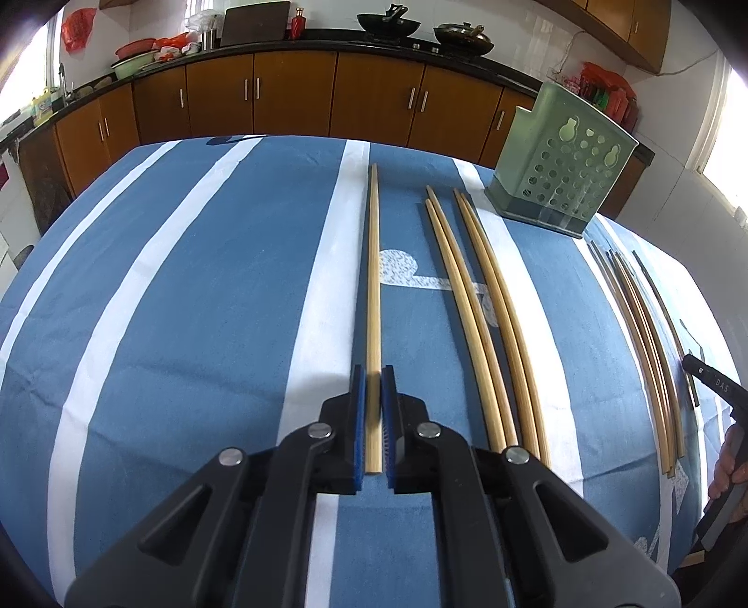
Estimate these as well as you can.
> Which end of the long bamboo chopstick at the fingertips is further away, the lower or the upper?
The upper end
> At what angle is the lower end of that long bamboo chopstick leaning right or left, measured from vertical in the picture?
0°
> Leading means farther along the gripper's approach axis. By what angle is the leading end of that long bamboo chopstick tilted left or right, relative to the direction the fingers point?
0°
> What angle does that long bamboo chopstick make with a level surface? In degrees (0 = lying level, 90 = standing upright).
0°
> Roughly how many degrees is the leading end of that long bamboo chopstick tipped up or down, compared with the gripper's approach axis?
37° up
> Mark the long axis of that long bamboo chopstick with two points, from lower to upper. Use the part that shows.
column 373, row 474 and column 373, row 164
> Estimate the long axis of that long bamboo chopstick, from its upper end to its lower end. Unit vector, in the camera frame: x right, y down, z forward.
(0.00, 0.78, -0.62)
